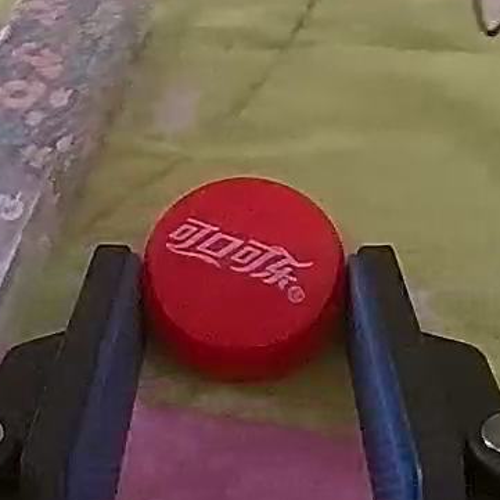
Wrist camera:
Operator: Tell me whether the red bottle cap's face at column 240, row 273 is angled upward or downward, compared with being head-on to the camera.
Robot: upward
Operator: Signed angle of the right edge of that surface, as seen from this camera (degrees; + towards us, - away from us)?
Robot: 2
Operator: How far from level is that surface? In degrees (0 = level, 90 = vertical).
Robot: 3 deg
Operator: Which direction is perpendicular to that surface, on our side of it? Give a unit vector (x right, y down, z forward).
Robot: [-0.03, -0.39, -0.92]
